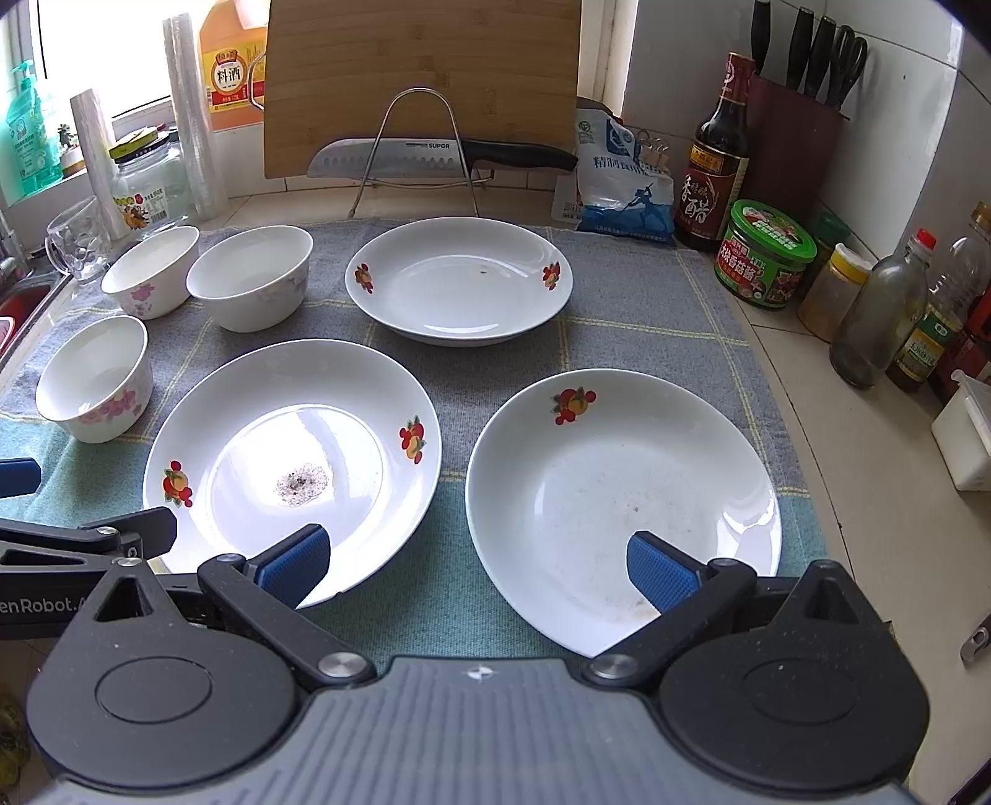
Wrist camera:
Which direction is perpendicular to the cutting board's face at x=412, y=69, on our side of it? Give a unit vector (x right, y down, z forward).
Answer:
x=0.08, y=0.50, z=-0.86
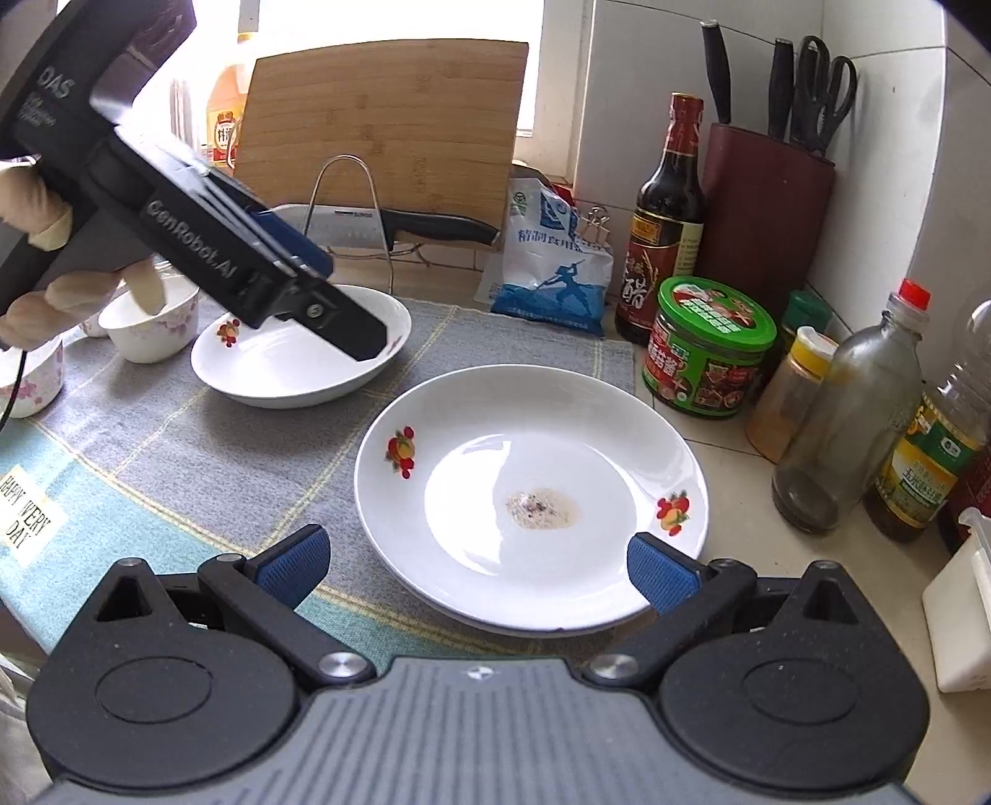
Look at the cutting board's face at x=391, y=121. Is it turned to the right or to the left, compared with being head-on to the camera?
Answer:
Left.
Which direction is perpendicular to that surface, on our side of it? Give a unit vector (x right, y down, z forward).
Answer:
x=-0.12, y=0.28, z=-0.95
